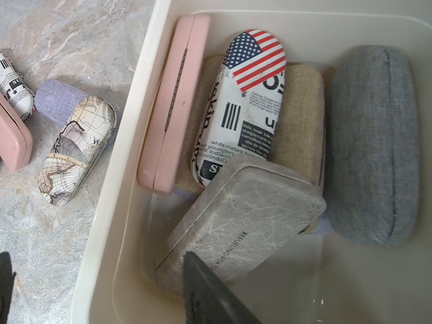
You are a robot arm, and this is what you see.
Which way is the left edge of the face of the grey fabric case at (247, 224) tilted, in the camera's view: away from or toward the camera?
Toward.
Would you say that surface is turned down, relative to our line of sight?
Yes.
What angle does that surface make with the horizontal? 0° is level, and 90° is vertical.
47 degrees.
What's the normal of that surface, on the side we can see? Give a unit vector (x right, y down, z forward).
x=0.22, y=0.57, z=-0.79
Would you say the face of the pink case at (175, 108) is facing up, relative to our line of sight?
Yes.
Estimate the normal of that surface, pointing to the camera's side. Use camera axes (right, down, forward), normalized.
x=0.23, y=-0.20, z=-0.95
